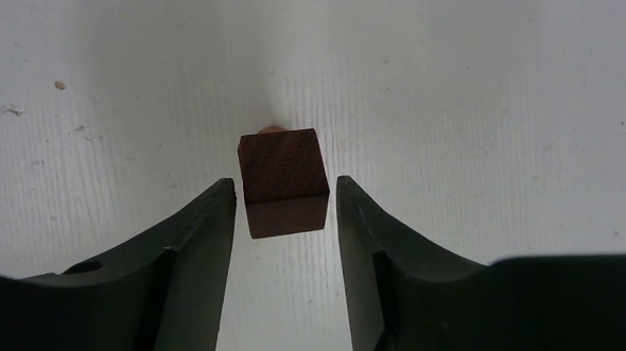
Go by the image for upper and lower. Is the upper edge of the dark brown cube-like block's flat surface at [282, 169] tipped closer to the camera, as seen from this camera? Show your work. Normal (right, down, forward): [0.06, -0.30, -0.95]
Result: no
